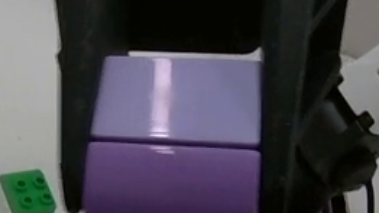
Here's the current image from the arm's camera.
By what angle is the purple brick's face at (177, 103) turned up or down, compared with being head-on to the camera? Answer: up by 33°
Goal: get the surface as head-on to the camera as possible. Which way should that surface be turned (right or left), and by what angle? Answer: turn it right by 4°
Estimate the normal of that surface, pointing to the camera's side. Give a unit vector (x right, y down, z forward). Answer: (-0.04, -0.54, -0.84)
